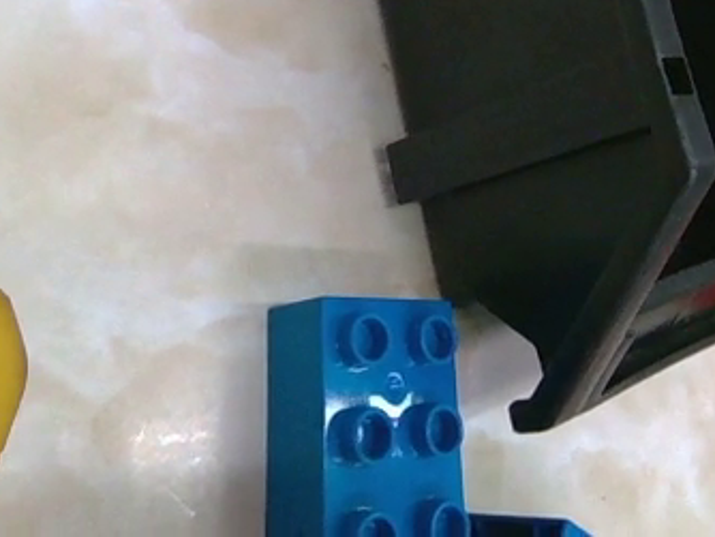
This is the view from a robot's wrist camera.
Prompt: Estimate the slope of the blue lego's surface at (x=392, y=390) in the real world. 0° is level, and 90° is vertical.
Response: 1°

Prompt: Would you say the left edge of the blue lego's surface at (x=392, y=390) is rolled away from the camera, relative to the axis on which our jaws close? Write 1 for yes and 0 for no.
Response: 0

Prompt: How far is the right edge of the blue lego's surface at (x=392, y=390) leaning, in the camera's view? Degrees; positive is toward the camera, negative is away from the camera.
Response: -37

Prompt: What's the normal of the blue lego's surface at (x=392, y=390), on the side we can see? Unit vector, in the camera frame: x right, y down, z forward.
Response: x=0.57, y=-0.12, z=-0.81

